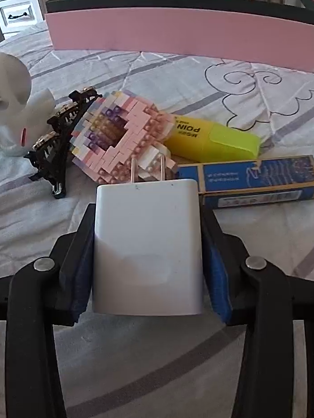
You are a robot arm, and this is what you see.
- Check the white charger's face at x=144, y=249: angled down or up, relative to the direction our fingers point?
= Up
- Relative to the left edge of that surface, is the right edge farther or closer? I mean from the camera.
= Closer
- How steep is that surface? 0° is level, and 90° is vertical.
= 16 deg
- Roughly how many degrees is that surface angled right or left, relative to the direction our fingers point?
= Left by 11 deg
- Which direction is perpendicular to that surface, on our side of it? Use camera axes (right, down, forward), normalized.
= (-0.10, -0.27, -0.96)
